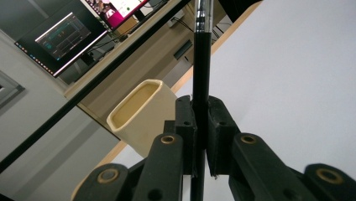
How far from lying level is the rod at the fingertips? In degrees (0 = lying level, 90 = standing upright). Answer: 47°
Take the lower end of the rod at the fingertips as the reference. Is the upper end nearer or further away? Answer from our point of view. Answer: nearer
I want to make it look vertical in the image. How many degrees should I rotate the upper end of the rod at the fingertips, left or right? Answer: turn it left by 1°
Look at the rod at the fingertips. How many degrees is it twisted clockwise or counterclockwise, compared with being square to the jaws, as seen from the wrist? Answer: 0°
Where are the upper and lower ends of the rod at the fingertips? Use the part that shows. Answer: x=203, y=0 and x=199, y=200
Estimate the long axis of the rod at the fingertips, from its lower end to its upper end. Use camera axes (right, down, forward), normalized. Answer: [0.00, -0.99, -0.15]
